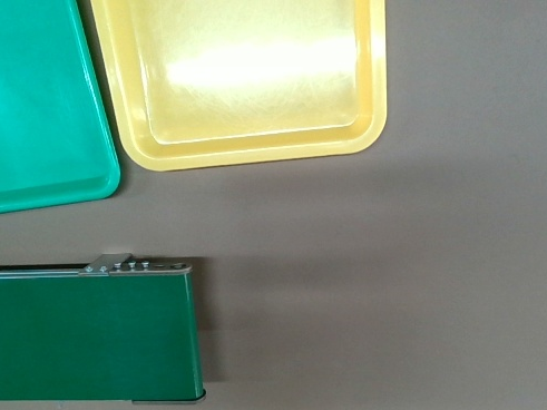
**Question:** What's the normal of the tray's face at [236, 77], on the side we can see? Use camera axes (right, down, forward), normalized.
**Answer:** (-0.06, 0.19, -0.98)

